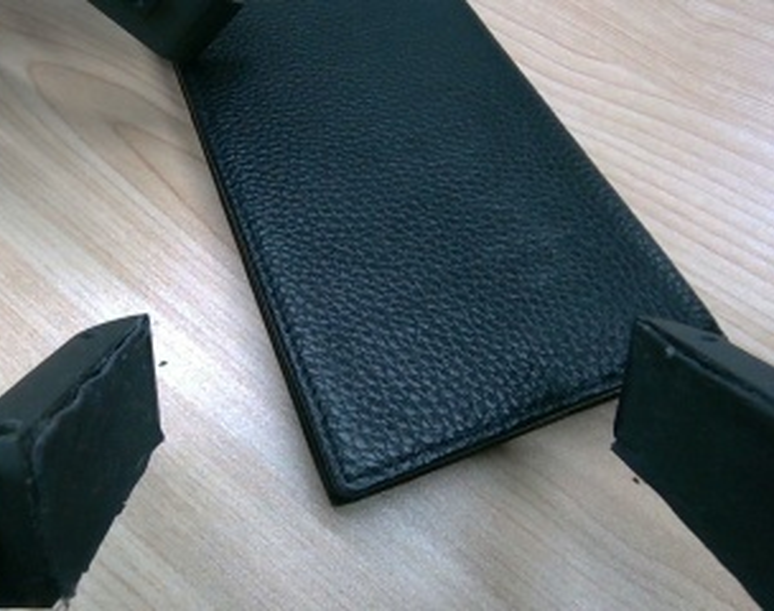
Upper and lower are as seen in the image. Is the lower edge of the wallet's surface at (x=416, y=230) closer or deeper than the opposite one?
closer

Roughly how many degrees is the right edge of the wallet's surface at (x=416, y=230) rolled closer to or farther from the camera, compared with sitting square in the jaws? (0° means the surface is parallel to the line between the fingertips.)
2 degrees farther from the camera

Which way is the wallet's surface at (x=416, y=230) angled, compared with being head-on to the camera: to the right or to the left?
to the right

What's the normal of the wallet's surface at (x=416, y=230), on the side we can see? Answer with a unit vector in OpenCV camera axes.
(0.12, -0.47, -0.88)

